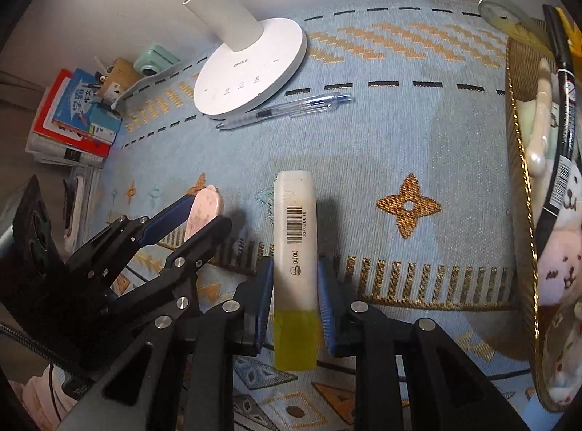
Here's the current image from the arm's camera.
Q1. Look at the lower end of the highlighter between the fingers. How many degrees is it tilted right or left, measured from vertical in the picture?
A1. 0°

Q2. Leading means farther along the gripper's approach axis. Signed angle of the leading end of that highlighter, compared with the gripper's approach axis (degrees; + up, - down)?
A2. 60

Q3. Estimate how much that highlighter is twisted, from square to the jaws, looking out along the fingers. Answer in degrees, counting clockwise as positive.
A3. -1

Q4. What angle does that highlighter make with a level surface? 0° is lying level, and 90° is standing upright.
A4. 5°

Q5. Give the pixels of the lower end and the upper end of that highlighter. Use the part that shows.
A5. [296, 371] and [294, 170]

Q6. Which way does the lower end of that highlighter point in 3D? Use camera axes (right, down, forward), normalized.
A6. (0.00, 0.97, -0.23)

